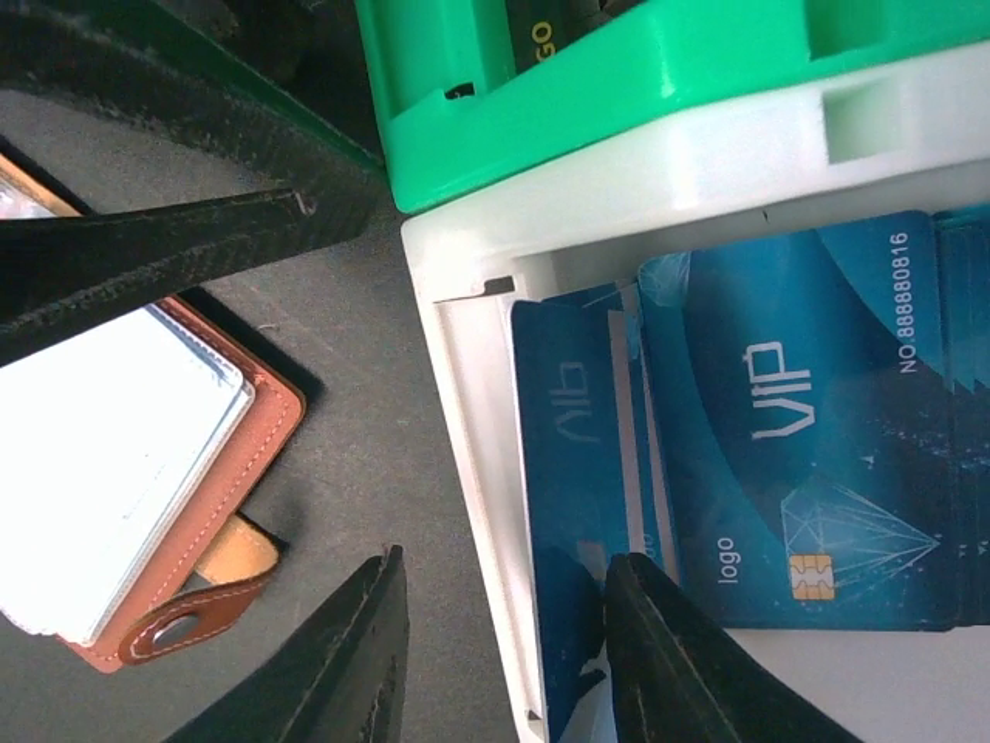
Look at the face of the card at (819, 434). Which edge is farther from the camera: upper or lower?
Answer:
Lower
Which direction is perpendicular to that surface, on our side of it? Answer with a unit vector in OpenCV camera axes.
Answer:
x=-0.26, y=0.23, z=-0.94
